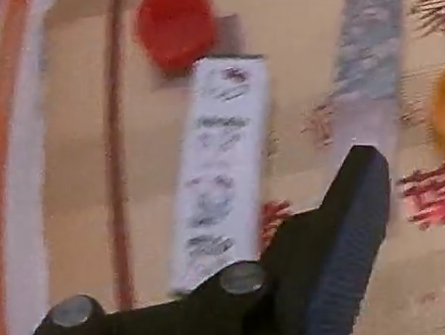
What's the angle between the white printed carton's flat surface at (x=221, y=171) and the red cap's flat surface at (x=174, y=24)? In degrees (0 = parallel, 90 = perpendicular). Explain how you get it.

Normal (right, down, forward): [-0.22, -0.38, -0.90]
Other normal: [-0.20, -0.23, -0.95]
Result: 9 degrees

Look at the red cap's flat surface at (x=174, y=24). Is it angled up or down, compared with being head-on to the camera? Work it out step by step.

Normal (right, down, forward): [-0.20, -0.23, -0.95]
Result: Up

